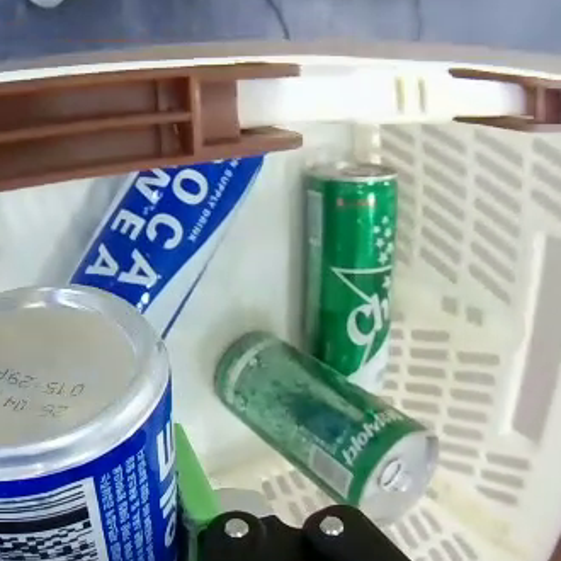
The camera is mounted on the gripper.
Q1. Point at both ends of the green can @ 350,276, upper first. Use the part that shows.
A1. 347,163 and 345,389

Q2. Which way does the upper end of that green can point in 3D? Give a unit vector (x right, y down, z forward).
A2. x=-0.02, y=-0.96, z=-0.29

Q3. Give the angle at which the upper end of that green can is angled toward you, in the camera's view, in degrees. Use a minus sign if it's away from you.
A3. 17

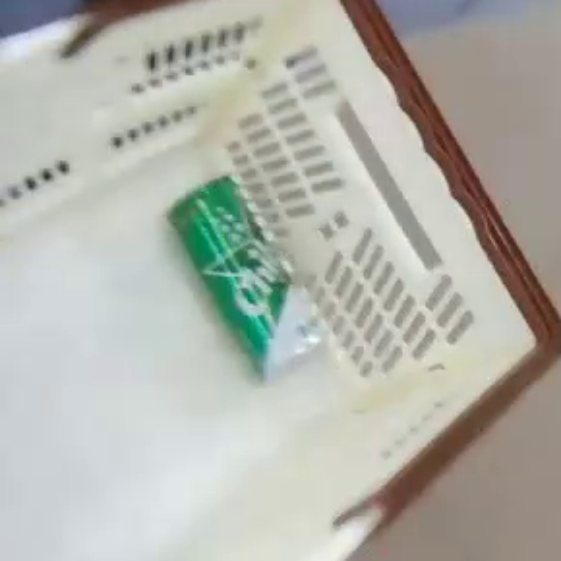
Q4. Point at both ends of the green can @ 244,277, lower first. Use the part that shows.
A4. 298,360 and 192,192

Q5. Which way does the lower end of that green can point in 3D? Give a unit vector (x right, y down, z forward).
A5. x=0.56, y=0.83, z=-0.10

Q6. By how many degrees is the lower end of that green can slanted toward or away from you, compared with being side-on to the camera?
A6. toward me by 8°

